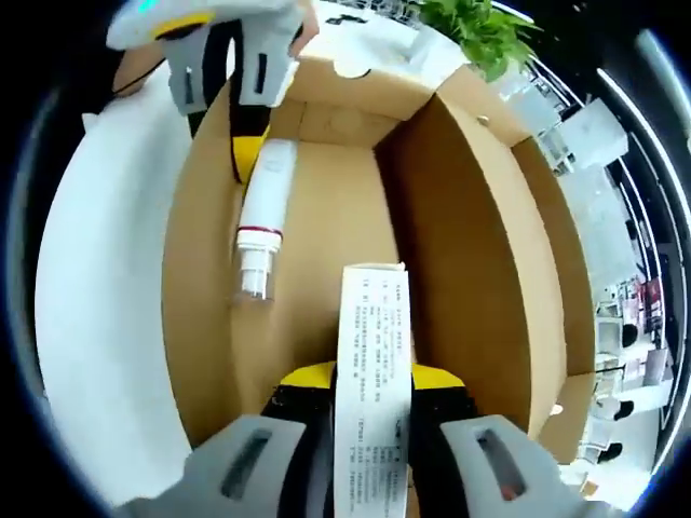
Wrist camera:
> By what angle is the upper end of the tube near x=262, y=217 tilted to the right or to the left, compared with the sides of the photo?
Right by 10°
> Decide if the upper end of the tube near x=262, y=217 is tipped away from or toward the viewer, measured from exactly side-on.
Away
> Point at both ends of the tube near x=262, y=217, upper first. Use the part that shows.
x=281, y=138 and x=253, y=298
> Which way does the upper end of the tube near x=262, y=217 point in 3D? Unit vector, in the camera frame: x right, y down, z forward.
x=0.01, y=-0.96, z=0.29
